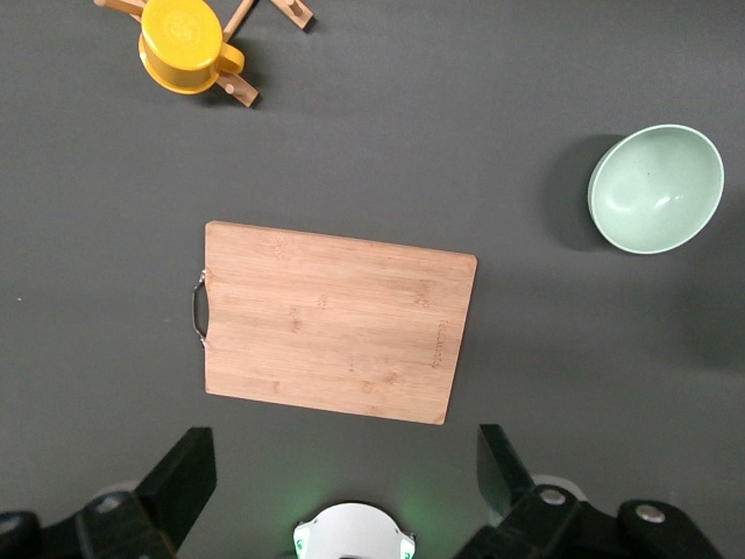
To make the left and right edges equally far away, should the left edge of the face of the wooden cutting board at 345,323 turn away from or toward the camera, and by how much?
turn it toward the camera by 7°
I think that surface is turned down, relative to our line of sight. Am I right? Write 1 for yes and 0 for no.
1
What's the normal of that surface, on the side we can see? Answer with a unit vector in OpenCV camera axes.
(-0.06, 0.30, -0.95)
